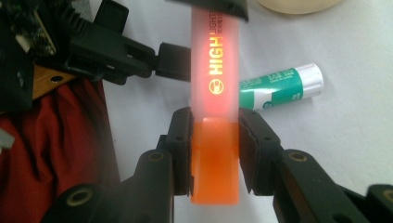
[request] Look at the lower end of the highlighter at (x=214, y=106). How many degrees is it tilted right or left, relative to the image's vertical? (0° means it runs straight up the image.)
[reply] 0 deg
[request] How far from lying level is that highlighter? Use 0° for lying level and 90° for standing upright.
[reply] 5 deg
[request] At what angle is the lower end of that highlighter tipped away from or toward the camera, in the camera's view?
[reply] 7 deg toward
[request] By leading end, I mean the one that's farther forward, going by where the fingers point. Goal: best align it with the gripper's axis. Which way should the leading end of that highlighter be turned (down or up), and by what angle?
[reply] turn it 68 deg down
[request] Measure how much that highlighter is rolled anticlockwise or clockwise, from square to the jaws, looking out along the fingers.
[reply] 0 deg
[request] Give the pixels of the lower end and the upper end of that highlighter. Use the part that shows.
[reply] (x=215, y=204) and (x=213, y=5)
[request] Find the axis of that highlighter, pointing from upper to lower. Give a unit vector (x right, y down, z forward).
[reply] [0.00, 1.00, -0.08]
